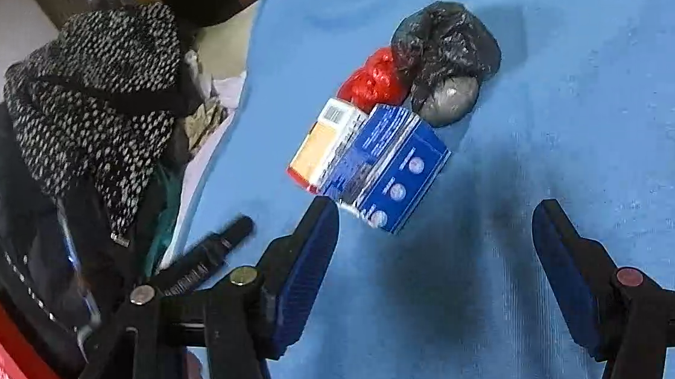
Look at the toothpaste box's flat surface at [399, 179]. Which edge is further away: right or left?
The right edge
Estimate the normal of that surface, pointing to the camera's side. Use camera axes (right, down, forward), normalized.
[0.14, 0.14, -0.98]
